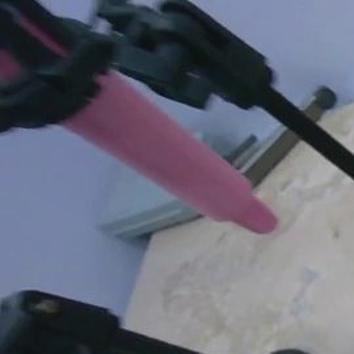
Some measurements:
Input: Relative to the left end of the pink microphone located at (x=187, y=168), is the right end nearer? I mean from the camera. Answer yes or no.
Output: No
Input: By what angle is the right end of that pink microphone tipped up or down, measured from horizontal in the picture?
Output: Down by 35°
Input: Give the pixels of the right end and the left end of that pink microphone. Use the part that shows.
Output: (x=273, y=229) and (x=82, y=94)
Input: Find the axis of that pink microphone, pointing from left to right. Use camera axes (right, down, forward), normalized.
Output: (0.62, 0.47, 0.62)
